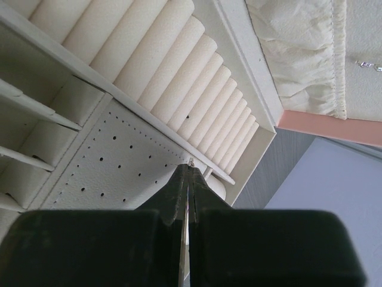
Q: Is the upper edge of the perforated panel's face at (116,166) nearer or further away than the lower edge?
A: nearer
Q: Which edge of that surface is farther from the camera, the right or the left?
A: right
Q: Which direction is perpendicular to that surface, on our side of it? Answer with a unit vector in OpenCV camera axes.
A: x=0.73, y=0.36, z=-0.58
